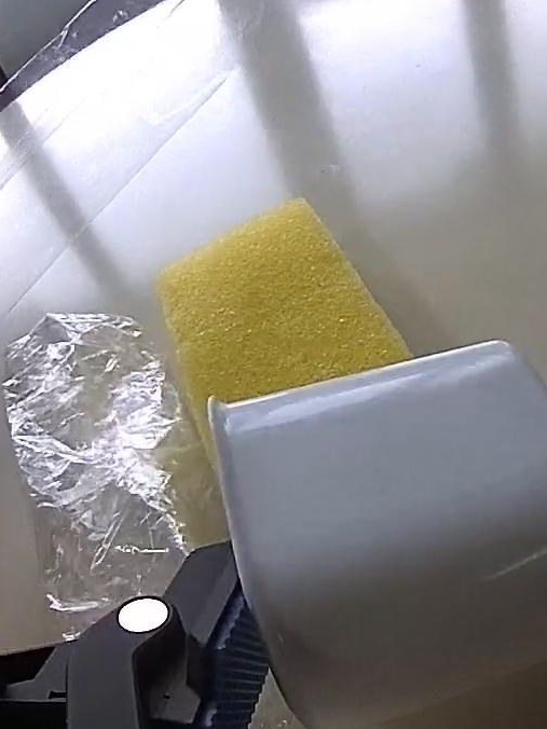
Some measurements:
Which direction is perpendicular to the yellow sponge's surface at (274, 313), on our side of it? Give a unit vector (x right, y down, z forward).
x=-0.36, y=-0.59, z=-0.73
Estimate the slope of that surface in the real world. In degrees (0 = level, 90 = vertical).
1°
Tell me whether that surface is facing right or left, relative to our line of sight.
Left
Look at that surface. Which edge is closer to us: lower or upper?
The lower edge
